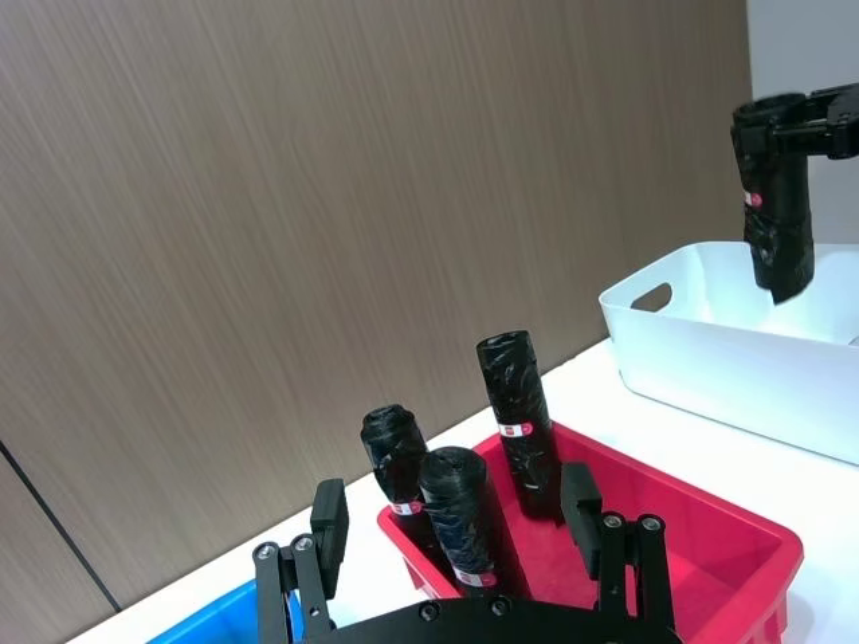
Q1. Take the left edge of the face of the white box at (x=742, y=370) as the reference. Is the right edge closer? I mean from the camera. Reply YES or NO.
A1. YES

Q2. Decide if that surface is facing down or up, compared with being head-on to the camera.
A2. down

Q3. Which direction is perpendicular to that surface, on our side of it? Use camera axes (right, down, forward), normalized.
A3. [-0.80, 0.48, -0.37]

